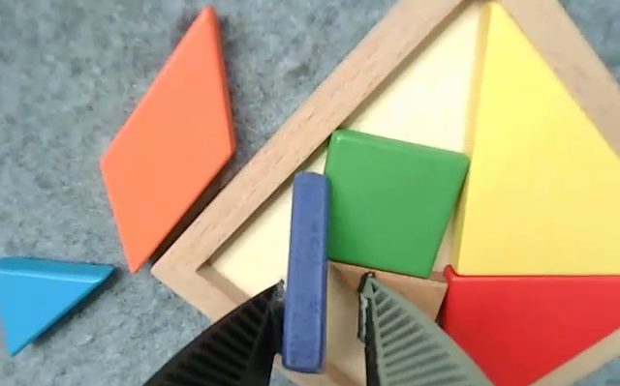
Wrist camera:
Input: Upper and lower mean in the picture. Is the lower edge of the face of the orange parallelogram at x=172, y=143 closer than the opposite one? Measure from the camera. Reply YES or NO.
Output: NO
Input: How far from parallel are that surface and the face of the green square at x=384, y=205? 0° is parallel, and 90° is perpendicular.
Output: 0°
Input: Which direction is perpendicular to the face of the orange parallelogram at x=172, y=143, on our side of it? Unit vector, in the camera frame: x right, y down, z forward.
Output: x=-0.03, y=0.31, z=-0.95
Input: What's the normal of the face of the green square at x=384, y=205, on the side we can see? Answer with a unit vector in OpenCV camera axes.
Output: x=-0.03, y=0.30, z=-0.95
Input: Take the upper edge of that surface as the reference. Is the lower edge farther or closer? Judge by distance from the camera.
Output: farther
